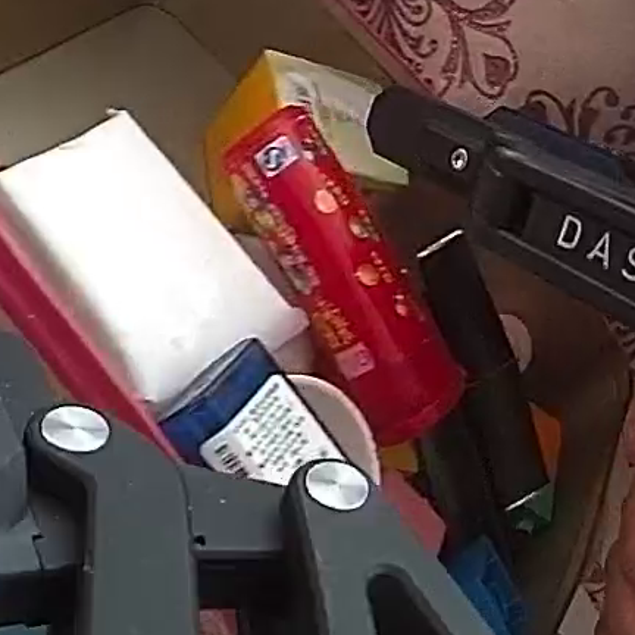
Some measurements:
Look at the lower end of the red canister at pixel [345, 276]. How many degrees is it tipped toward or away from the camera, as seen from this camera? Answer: 0 deg
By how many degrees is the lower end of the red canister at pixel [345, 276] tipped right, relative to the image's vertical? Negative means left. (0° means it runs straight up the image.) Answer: 27
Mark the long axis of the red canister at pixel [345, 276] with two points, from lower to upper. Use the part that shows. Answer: [419, 434] and [259, 122]
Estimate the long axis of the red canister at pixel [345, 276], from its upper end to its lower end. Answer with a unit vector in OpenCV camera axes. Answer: (0.49, 0.87, 0.02)
